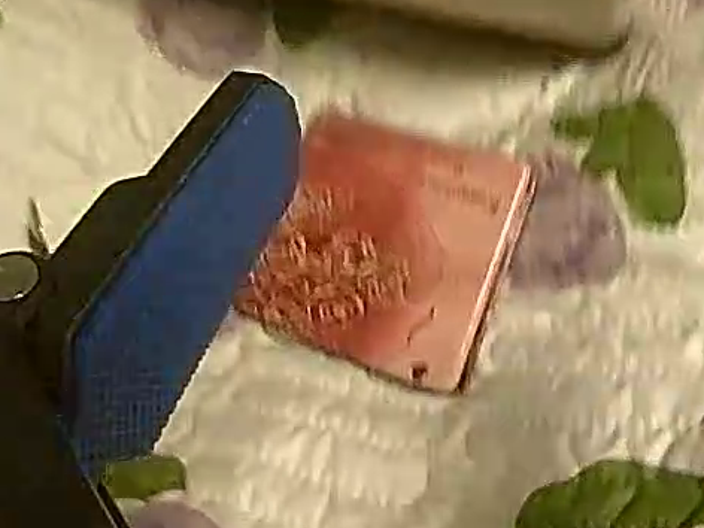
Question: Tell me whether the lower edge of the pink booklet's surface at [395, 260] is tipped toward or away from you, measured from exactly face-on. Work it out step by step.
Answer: Normal (right, down, forward): x=-0.38, y=-0.30, z=-0.88
Result: toward

